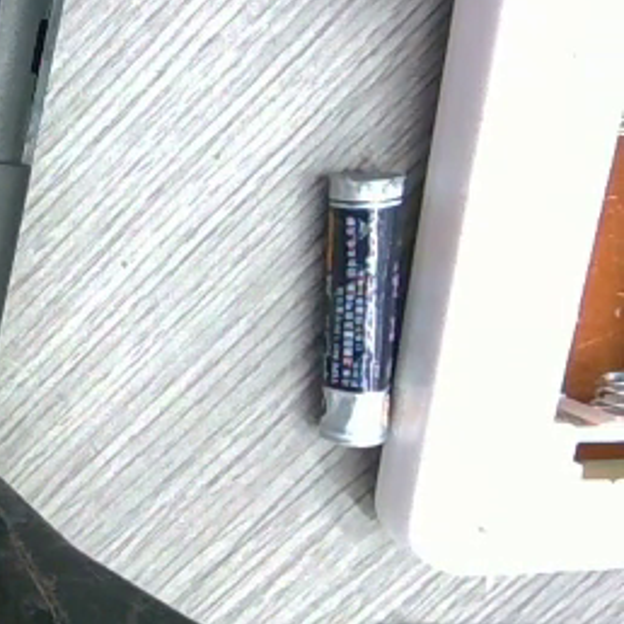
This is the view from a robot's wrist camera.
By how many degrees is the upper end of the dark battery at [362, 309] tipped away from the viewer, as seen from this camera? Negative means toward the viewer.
-15
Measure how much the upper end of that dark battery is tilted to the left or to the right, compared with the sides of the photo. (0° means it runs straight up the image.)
right by 2°
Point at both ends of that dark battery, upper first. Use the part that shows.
[366, 171] and [357, 445]
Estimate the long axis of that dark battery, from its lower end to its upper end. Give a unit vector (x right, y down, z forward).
[0.01, -0.96, -0.26]
